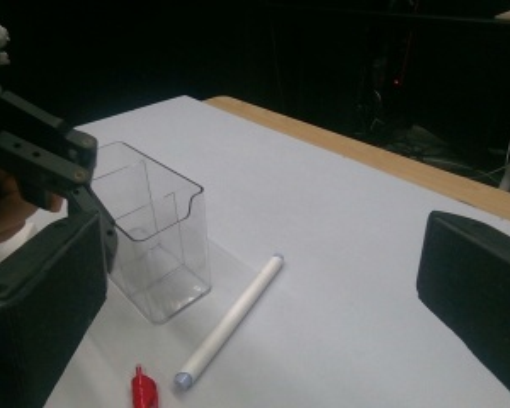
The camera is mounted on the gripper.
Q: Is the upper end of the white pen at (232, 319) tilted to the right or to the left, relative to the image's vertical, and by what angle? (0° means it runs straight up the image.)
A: To the right by 38 deg.
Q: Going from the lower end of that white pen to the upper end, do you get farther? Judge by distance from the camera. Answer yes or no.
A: Yes.
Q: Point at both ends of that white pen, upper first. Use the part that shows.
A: (282, 256) and (178, 387)
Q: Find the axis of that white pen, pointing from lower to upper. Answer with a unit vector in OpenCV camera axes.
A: x=0.49, y=-0.47, z=0.74
